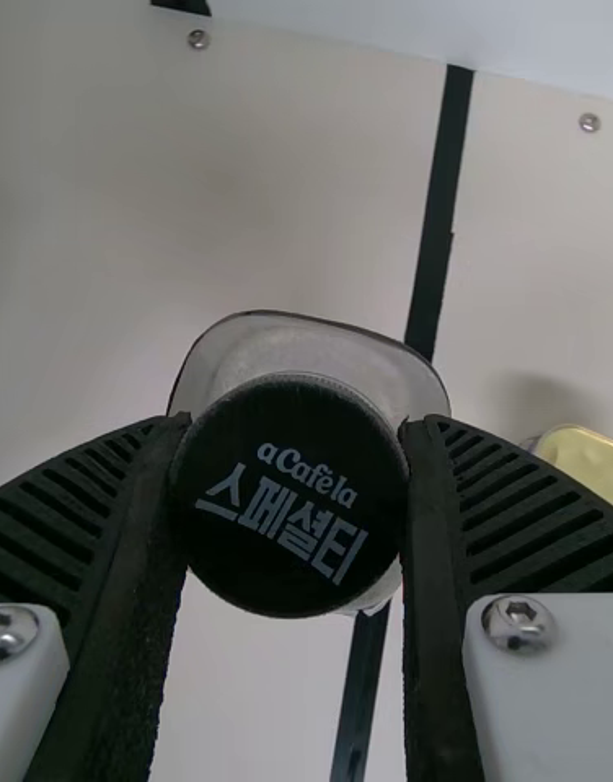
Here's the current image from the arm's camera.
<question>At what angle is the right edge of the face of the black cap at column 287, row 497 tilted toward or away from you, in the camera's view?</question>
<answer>7 degrees toward</answer>
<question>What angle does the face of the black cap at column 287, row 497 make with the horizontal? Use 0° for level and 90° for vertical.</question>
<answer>16 degrees</answer>
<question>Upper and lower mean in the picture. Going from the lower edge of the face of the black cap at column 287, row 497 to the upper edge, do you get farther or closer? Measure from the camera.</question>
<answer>closer</answer>
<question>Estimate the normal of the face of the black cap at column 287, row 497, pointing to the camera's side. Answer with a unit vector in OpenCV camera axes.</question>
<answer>(-0.09, 0.09, -0.99)</answer>
